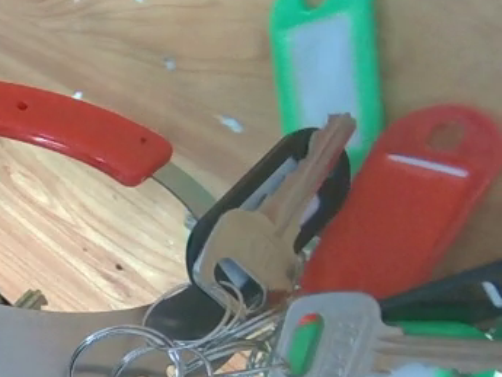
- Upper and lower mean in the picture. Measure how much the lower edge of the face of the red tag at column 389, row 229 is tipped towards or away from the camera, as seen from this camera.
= towards the camera by 9°
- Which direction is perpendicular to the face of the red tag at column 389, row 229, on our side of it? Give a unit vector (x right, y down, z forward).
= [-0.04, -0.22, -0.97]
